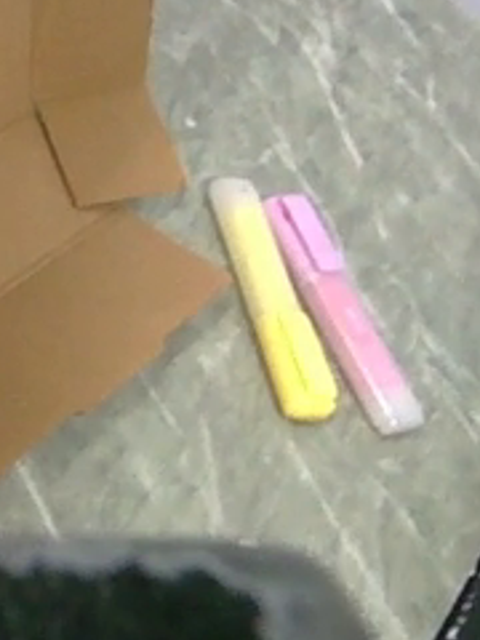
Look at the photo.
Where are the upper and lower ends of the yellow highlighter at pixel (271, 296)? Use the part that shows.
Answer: (224, 177) and (319, 421)
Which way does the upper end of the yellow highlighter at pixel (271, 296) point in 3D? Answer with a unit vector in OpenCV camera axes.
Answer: x=-0.28, y=-0.86, z=0.42
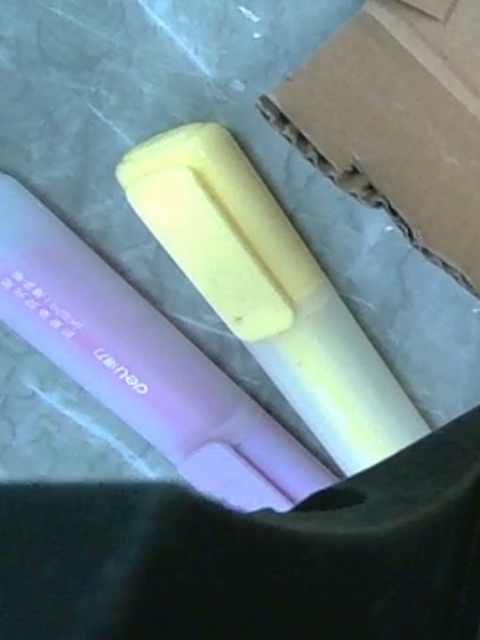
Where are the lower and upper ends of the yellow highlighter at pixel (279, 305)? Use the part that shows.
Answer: (392, 458) and (157, 136)
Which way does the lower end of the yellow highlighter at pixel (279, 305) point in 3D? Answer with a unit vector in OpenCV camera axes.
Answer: x=0.53, y=0.77, z=0.36
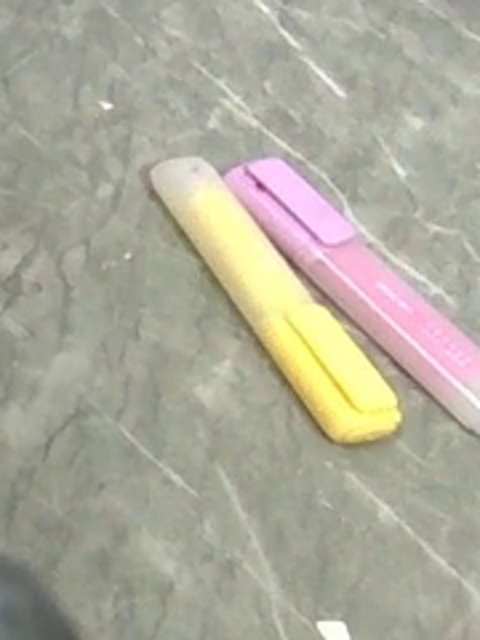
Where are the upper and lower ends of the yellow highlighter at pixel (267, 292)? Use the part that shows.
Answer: (168, 159) and (376, 439)
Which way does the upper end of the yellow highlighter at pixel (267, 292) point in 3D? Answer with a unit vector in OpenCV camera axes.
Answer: x=-0.46, y=-0.79, z=0.40
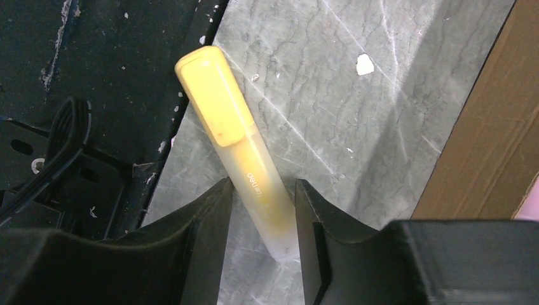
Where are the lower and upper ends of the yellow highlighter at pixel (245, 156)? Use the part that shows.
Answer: (292, 260) and (196, 49)
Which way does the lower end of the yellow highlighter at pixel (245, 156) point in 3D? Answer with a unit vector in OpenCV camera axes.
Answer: x=0.38, y=0.89, z=0.26
